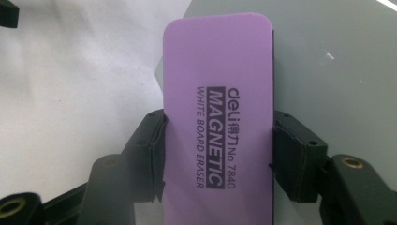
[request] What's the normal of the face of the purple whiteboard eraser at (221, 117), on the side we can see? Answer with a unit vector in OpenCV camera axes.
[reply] [-0.19, -0.02, -0.98]
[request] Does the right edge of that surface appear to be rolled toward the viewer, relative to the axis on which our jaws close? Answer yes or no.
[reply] yes
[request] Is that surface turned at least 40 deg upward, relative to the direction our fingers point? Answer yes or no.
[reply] no
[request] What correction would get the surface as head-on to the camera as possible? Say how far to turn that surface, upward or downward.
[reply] 0 deg
